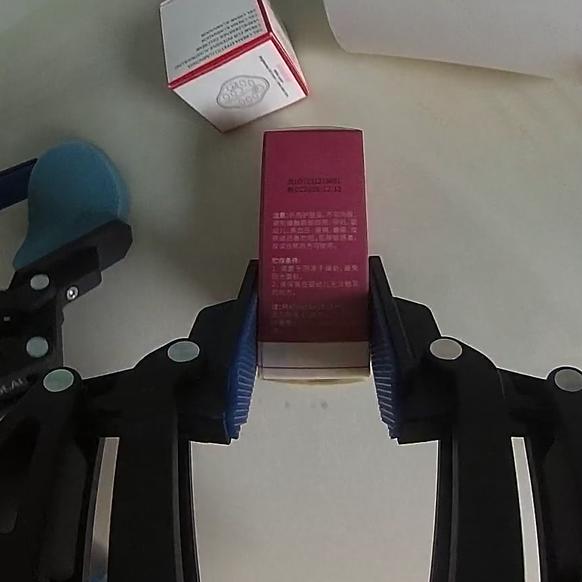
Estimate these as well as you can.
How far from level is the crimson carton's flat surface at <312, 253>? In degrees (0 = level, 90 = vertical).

8 deg.

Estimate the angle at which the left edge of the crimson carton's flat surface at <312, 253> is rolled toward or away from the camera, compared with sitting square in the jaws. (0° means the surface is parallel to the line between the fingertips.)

Away from the camera by 9 deg.

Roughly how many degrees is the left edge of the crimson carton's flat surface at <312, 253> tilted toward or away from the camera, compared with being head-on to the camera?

Away from the camera by 9 deg.

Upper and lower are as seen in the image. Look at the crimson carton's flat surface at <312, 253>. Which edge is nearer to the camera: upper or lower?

The lower edge.

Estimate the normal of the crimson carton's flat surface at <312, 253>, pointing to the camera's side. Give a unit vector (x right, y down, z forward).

[-0.21, -0.12, -0.97]

